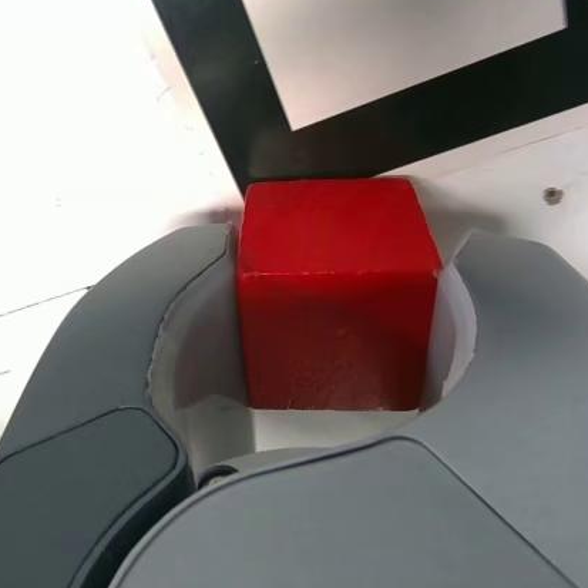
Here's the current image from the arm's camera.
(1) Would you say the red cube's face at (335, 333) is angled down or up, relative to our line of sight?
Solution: Down.
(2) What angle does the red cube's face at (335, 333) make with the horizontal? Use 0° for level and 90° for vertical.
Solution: 4°.
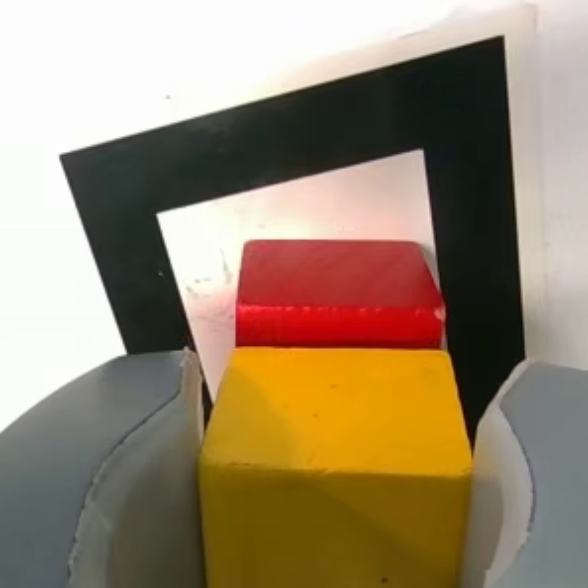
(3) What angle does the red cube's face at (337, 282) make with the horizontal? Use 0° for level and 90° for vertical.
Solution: 90°.
